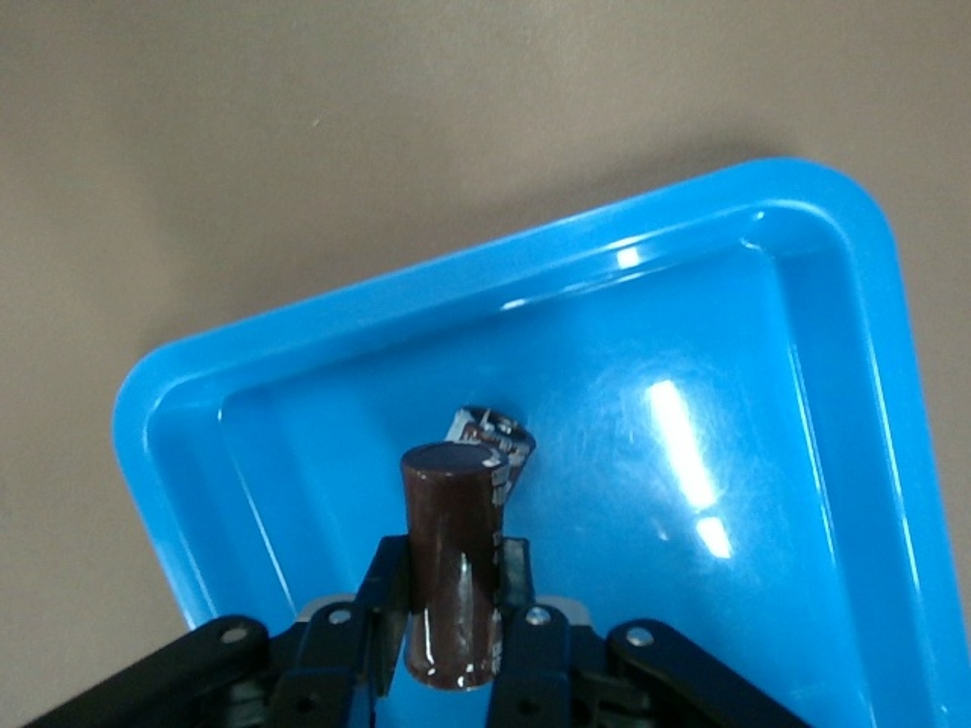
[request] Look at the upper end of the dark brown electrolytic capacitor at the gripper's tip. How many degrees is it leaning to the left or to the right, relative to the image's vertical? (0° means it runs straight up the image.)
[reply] 0 deg.
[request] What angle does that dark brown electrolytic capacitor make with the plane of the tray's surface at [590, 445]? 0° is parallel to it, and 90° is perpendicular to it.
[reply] 8 deg.
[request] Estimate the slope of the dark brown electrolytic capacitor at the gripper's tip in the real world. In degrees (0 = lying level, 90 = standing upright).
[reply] 7 deg.
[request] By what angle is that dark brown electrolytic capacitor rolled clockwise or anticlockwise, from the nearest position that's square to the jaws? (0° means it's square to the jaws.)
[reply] Clockwise by 2 deg.
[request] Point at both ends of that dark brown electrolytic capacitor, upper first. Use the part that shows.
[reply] [457, 442] and [456, 689]
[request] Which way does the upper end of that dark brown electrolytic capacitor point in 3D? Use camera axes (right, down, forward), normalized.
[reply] (0.01, -1.00, -0.06)
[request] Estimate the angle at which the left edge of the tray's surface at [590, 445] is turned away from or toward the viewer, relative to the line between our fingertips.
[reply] Away by 5 deg.
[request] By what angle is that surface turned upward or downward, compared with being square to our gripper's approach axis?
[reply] Down by 6 deg.
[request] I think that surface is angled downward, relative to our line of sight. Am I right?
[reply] Yep.
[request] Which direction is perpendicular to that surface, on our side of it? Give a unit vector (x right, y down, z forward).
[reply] (-0.09, 0.19, -0.98)
